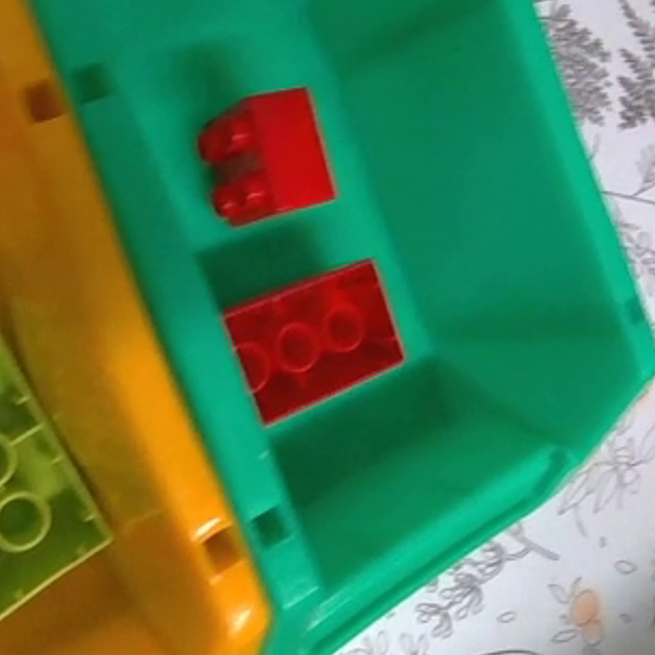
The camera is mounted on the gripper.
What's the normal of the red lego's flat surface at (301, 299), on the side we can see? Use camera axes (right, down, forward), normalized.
x=0.49, y=-0.01, z=-0.87

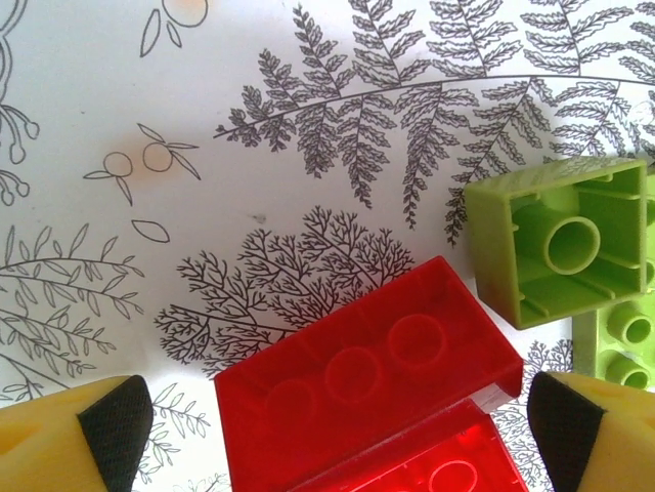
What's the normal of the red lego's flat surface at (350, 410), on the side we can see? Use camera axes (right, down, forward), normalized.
x=-0.24, y=-0.56, z=-0.79

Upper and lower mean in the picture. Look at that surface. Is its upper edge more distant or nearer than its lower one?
More distant.

